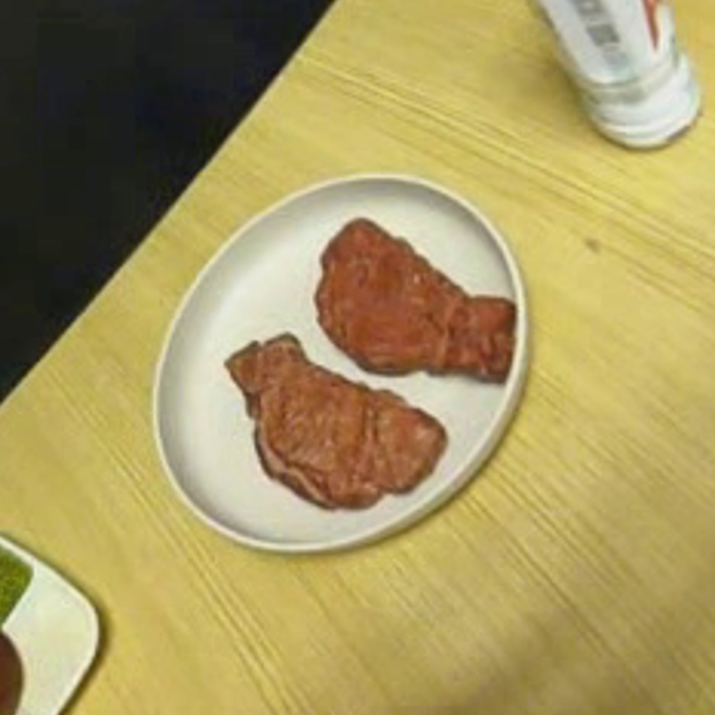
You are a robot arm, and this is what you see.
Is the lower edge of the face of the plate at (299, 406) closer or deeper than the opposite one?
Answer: Closer
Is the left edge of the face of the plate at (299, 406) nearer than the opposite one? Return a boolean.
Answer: False
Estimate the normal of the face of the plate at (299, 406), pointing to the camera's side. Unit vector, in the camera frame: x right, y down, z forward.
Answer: [-0.45, -0.39, -0.80]
